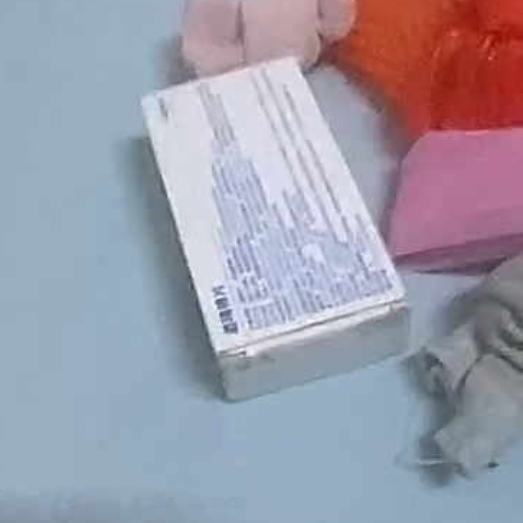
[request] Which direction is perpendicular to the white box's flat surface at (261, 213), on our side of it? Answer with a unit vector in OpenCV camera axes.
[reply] (-0.04, -0.55, -0.84)
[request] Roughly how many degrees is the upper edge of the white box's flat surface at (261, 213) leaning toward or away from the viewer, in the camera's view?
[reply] 36° away
